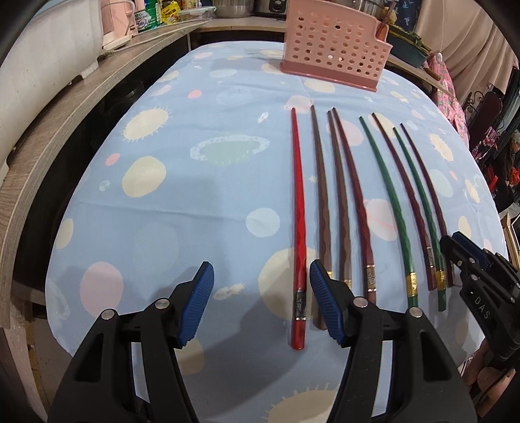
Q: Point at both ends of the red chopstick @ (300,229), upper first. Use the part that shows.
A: (292,108) and (297,349)
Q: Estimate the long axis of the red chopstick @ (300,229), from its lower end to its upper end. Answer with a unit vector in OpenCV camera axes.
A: [0.07, -0.88, 0.48]
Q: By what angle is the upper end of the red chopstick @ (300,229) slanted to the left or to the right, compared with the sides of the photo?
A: left by 1 deg
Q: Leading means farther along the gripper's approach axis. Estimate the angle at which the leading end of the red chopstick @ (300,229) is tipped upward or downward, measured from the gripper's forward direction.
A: up by 46 deg
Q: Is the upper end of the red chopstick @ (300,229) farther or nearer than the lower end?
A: farther
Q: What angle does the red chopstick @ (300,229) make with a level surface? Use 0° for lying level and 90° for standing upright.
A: 0 deg
